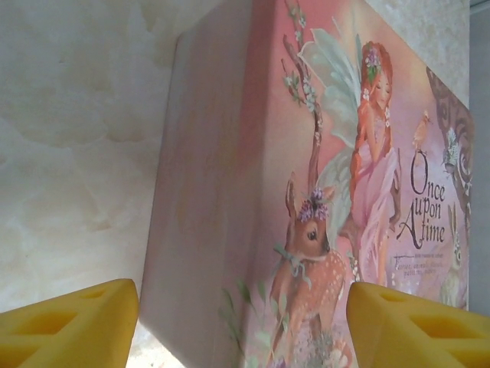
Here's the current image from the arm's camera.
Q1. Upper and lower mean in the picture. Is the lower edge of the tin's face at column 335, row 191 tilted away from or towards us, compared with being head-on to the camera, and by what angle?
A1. away by 3°

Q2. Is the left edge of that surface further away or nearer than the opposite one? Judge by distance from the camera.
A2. nearer

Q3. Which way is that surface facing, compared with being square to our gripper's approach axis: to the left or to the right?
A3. right

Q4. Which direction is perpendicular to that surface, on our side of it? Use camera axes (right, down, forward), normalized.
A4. [0.64, 0.01, -0.77]

